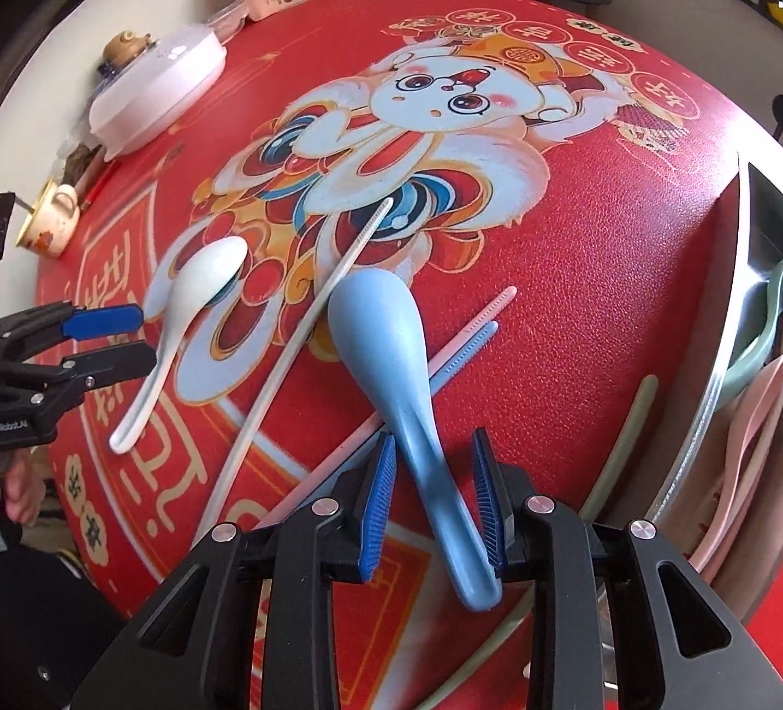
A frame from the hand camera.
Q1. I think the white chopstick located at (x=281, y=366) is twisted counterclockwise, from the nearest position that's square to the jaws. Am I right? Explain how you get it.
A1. Ends: upper (x=392, y=199); lower (x=200, y=547)
Axis, lower to upper (right, down, forward): (0.50, -0.86, 0.11)
Fingers: (0.11, -0.23, 0.97)
Result: nope

